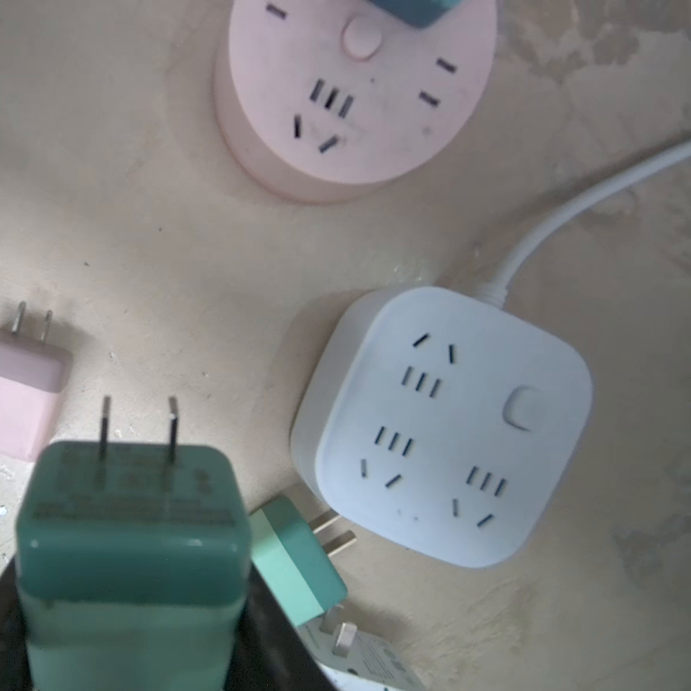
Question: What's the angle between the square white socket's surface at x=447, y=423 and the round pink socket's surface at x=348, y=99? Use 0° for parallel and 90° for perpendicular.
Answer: 1°

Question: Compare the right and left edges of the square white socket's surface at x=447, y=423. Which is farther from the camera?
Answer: Right

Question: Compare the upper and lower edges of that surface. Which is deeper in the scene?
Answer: Lower

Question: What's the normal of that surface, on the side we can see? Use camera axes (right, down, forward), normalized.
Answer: [0.46, 0.08, -0.88]

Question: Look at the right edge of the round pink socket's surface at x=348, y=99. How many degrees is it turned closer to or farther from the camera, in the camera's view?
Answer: Farther by 27°

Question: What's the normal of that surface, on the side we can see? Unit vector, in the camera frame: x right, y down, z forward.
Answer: [0.46, 0.09, -0.88]

